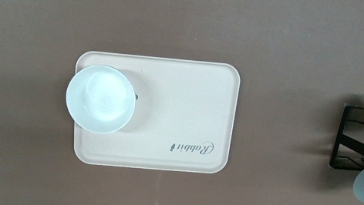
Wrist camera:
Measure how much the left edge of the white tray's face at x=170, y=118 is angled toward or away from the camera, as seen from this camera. 4° toward the camera
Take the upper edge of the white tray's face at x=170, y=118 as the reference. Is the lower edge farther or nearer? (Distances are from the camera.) farther
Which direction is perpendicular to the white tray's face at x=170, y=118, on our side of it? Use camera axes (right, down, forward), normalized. [0.10, 0.18, -0.98]
